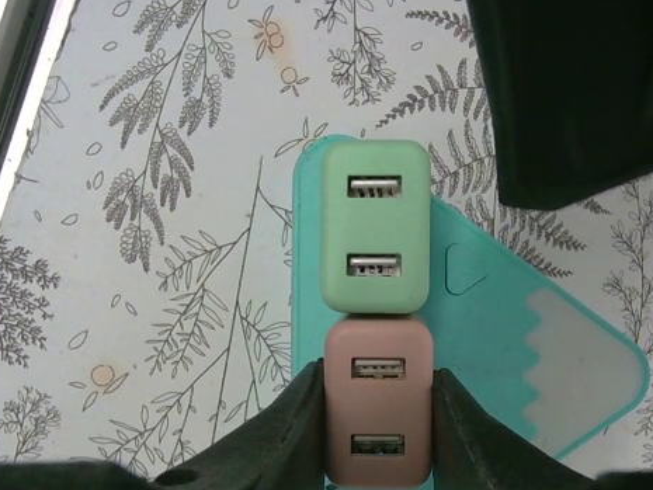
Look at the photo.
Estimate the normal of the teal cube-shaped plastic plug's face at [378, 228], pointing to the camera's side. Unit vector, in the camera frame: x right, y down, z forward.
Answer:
(-0.13, -0.09, -0.99)
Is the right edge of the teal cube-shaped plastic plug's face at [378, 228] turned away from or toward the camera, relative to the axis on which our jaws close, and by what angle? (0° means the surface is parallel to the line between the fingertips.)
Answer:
1° toward
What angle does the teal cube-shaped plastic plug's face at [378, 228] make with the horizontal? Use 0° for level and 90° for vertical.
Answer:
14°
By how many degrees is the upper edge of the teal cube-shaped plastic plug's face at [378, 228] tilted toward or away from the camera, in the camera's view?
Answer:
7° away
